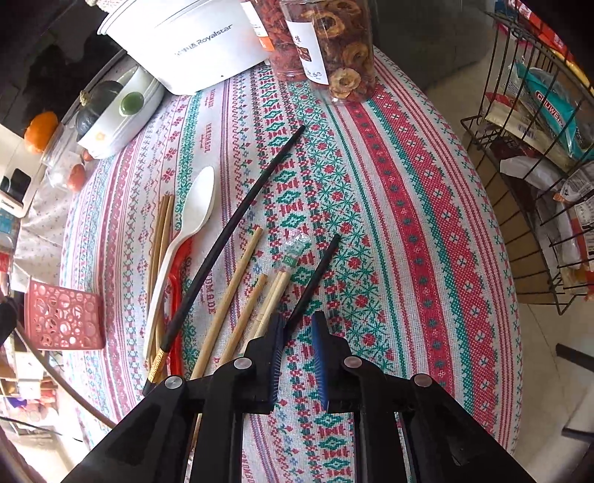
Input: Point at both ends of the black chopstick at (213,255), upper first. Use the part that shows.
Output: (304,125) and (145,395)
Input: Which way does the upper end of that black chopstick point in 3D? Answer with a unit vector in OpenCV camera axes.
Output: [0.50, -0.84, 0.20]
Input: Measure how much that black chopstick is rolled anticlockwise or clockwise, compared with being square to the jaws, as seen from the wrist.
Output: 32° clockwise
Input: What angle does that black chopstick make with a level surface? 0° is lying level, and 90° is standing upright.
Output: 5°
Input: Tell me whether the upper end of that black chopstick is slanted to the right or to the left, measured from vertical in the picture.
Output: right
